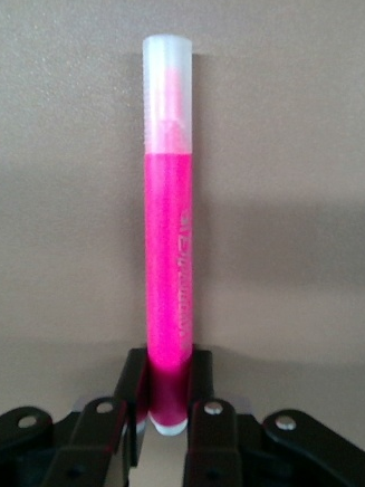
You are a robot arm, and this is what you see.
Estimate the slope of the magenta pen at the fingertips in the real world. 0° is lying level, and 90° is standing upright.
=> 2°
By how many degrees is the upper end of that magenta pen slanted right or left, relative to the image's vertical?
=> 0°
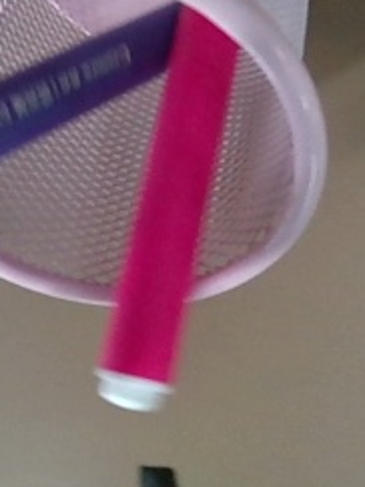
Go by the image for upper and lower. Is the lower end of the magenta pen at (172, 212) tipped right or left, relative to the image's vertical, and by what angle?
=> 12° left
